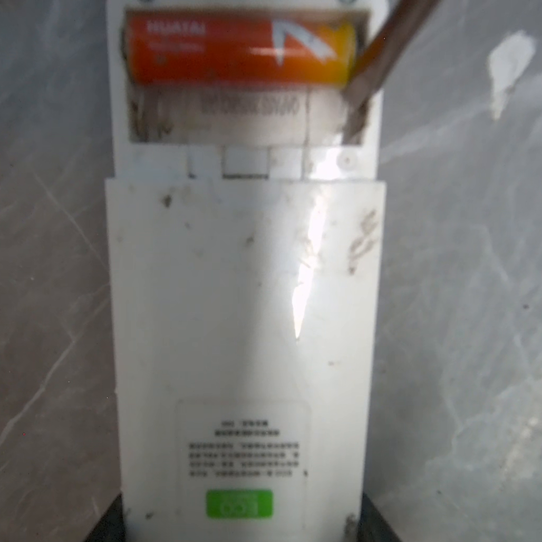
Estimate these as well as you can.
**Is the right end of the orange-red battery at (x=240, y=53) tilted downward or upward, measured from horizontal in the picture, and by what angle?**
Downward by 2°

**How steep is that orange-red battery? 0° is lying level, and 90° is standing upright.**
21°

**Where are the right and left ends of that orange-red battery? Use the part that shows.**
(x=355, y=57) and (x=123, y=49)

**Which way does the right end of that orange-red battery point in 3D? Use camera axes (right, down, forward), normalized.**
[0.99, 0.02, 0.11]

